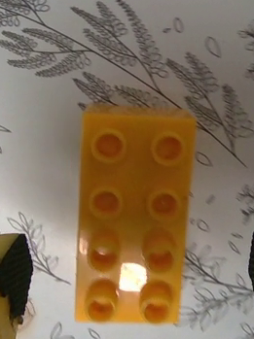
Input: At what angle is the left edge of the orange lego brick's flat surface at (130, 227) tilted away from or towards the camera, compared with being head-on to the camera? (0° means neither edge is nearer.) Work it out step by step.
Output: Normal (right, down, forward): x=0.00, y=0.32, z=-0.95
Result: 1° towards.
